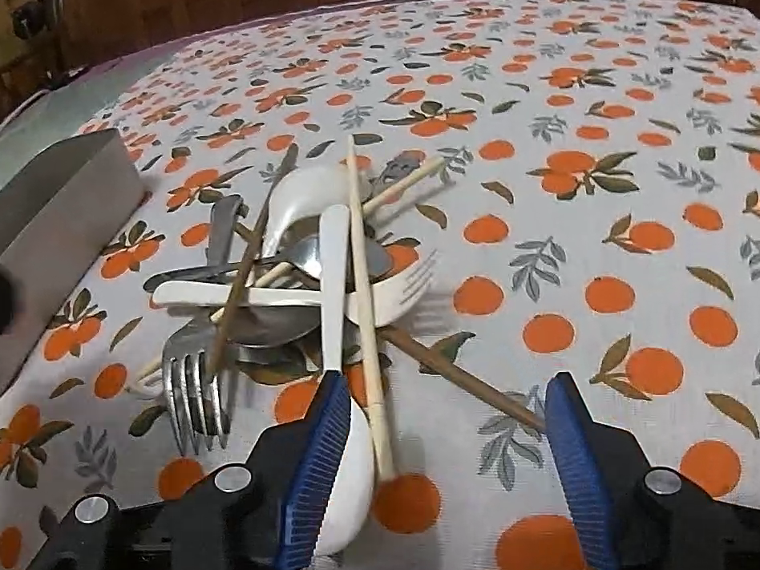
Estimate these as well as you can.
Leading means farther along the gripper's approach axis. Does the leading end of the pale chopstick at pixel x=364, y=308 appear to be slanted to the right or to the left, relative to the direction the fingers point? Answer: To the left
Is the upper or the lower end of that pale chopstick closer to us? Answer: The lower end
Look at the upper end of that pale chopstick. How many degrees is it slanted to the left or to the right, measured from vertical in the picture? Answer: 6° to the left
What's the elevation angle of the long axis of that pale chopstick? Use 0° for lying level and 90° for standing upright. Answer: 7°
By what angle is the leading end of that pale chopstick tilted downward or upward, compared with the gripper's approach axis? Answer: 34° upward
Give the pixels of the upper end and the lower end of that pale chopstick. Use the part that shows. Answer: x=350, y=134 and x=386, y=481
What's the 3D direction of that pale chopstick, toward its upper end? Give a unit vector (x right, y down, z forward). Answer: [-0.10, -0.76, 0.64]
